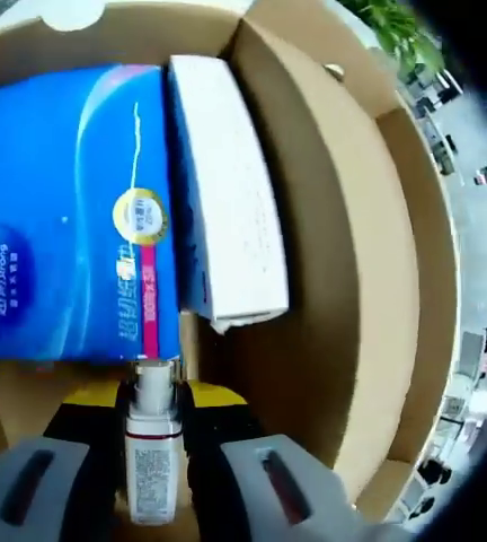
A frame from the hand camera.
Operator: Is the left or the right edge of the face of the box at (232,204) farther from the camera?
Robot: the right edge
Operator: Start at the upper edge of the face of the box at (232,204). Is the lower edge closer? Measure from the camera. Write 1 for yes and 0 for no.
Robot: 1
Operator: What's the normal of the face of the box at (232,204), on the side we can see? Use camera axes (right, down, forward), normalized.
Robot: [0.42, -0.11, -0.90]
